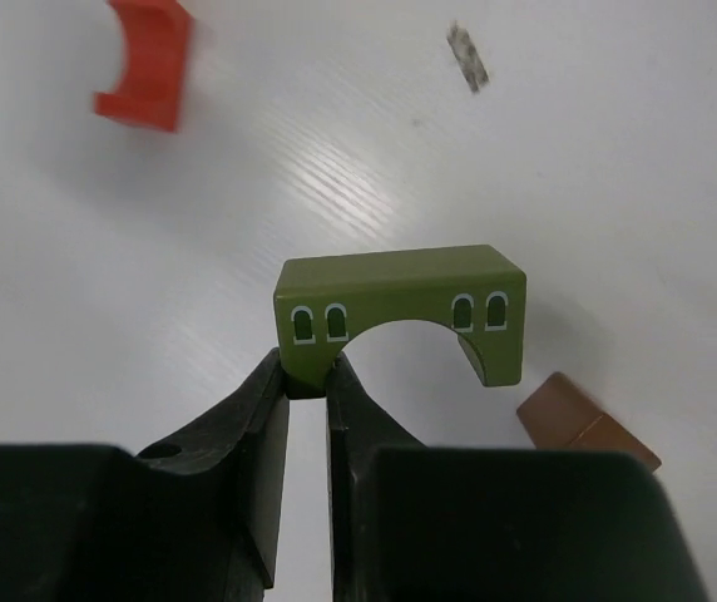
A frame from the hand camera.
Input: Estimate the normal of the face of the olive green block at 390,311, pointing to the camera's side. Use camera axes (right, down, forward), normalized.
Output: (0.04, 0.32, -0.95)
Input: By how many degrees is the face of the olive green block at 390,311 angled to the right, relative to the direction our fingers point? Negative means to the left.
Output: -1
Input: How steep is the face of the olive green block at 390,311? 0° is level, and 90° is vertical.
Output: 14°
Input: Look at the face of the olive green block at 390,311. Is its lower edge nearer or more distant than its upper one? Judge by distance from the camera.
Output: more distant
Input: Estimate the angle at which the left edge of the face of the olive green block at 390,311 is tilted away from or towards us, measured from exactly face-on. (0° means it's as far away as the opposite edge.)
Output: 6° towards
